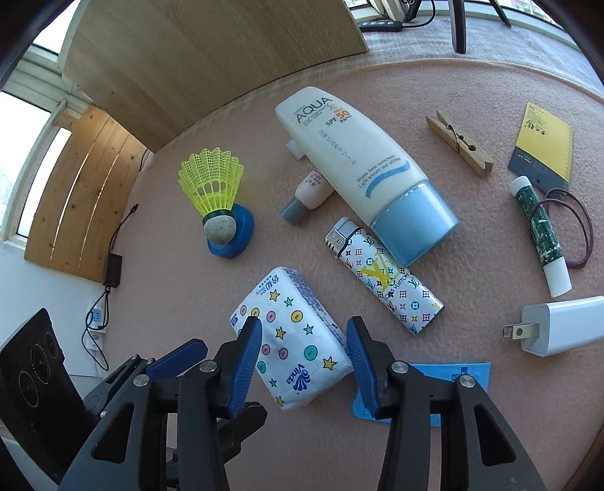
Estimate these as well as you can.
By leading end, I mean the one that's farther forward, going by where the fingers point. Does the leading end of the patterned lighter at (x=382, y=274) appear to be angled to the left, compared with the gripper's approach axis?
Yes
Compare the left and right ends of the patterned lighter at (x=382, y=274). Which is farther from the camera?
Left
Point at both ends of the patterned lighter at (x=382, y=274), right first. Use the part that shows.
(x=430, y=322) and (x=332, y=227)
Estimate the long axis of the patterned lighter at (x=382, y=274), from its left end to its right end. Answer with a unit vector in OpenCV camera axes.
x=0.56, y=0.61, z=-0.57
